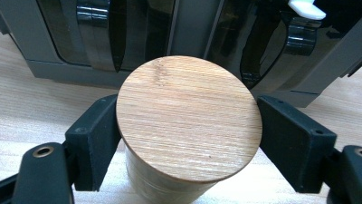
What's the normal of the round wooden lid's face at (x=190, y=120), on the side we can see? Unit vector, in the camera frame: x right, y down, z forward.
x=0.18, y=-0.59, z=-0.79

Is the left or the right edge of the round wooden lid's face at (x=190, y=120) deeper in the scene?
The right edge.

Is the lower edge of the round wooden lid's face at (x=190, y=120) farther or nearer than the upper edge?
Nearer.

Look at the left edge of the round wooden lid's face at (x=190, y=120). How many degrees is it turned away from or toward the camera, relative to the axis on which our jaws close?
8 degrees toward the camera.

